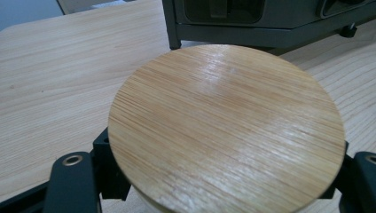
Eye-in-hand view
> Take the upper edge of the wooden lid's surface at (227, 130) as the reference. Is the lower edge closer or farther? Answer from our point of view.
Closer.
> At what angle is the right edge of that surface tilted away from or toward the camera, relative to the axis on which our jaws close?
2 degrees toward.
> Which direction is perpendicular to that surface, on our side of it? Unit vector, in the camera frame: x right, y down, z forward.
(-0.04, -0.62, -0.78)
